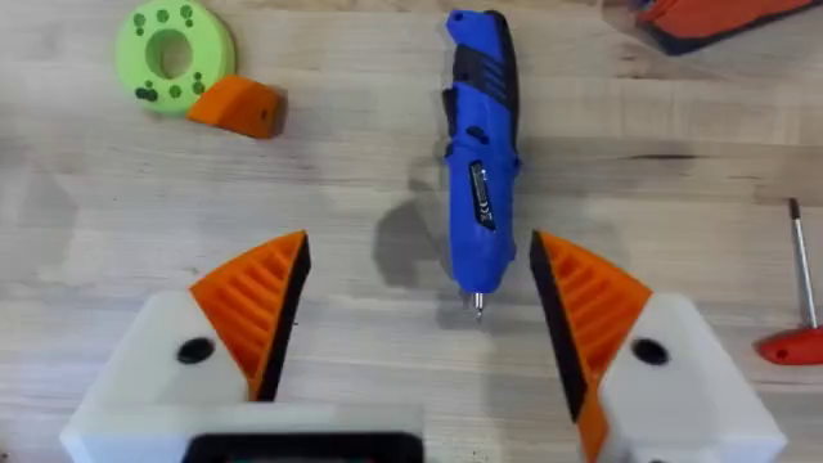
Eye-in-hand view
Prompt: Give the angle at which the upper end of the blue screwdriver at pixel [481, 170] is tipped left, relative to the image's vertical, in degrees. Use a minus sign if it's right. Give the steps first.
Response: Ends: upper [483, 9]; lower [479, 320]
Result: -1

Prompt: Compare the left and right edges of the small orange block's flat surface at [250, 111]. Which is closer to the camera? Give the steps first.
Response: Normal (right, down, forward): (0.96, 0.24, -0.11)
Result: the left edge

